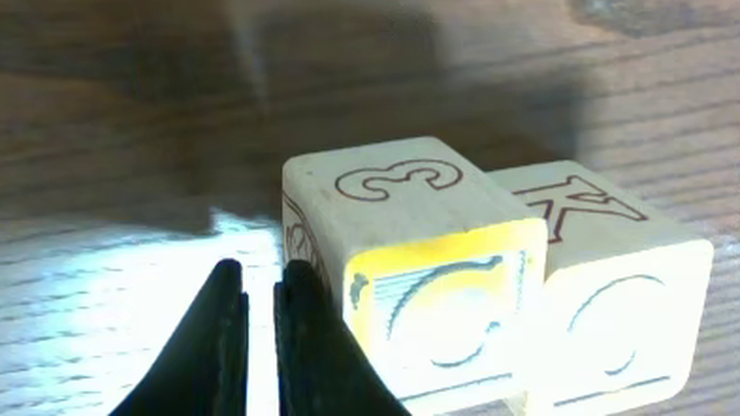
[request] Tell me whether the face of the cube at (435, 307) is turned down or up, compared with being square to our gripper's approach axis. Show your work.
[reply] Normal (right, down, forward): x=0.34, y=0.47, z=-0.82
Fingers: x=-0.15, y=-0.61, z=0.77
Result: up
